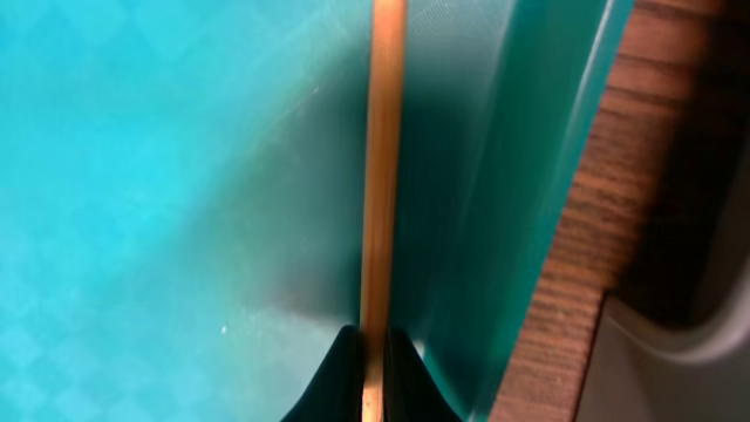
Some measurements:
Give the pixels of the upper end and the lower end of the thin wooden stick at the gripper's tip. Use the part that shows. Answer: (389, 0) and (370, 421)
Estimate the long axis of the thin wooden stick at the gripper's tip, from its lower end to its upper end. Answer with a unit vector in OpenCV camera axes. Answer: [0.04, -0.99, -0.15]
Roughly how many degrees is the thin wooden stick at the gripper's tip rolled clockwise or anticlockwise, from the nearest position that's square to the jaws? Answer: 2° clockwise
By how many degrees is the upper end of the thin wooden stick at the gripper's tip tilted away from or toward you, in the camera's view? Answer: 12° toward me
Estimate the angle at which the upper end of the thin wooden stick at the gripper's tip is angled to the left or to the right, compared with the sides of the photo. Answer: 3° to the right
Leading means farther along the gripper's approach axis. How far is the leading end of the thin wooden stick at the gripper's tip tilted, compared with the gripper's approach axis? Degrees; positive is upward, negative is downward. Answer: 74
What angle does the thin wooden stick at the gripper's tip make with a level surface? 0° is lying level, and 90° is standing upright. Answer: 7°
